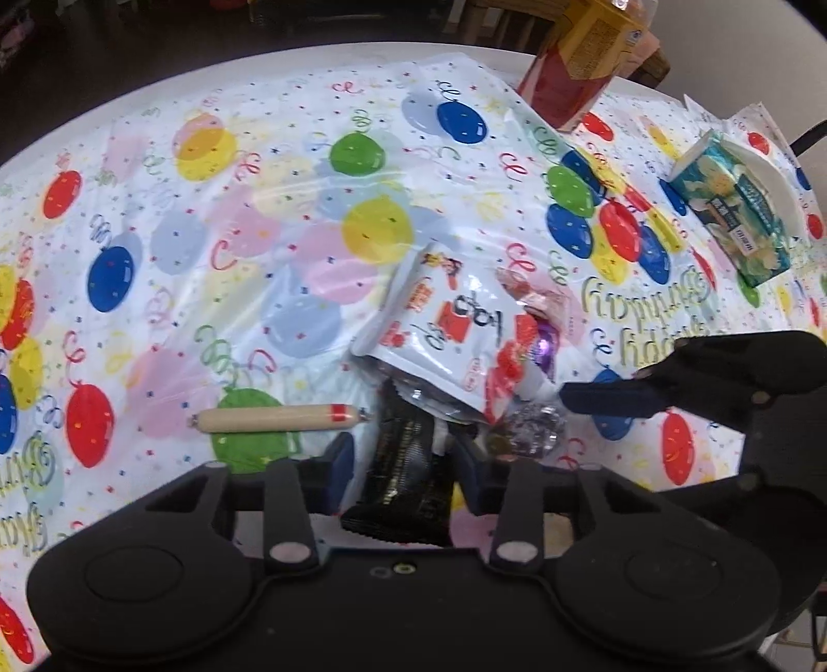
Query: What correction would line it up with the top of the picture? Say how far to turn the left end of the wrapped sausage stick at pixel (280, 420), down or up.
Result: turn it up by 2°
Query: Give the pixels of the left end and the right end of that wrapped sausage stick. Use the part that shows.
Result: (191, 422) and (369, 415)
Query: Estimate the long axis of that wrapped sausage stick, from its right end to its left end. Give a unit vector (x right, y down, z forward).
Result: (-0.98, 0.04, -0.19)
